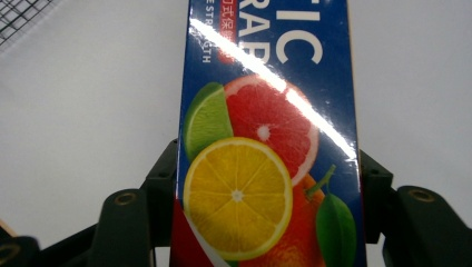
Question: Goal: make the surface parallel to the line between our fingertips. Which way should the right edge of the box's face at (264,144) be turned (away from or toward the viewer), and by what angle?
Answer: Turn it 1° away from the viewer.

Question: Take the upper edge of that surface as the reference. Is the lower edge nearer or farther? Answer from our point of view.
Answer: Nearer.

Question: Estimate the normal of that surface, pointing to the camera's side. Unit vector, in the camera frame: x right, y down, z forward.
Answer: (-0.01, -0.22, -0.98)

